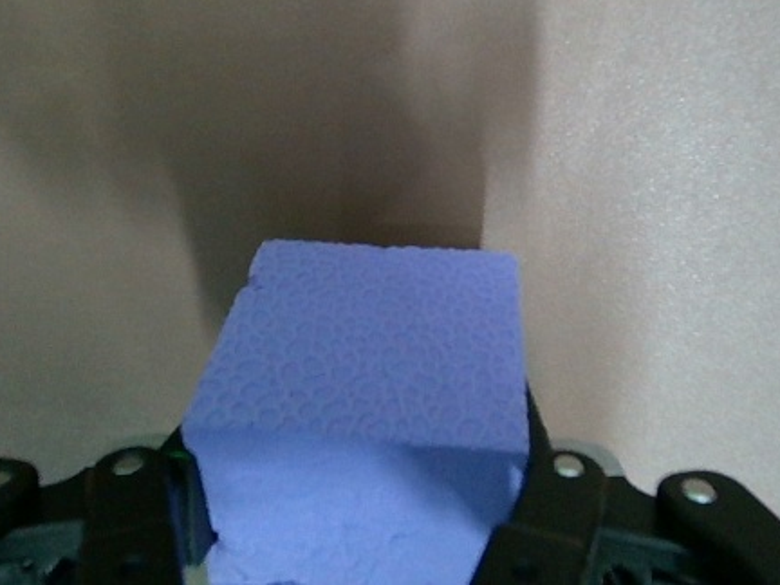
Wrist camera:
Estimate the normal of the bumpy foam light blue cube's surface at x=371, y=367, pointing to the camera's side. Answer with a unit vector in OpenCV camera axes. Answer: (0.02, -0.77, -0.64)
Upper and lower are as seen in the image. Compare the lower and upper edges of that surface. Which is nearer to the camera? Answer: lower
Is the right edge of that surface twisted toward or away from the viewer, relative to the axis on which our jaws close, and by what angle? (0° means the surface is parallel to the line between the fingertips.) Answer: away by 4°
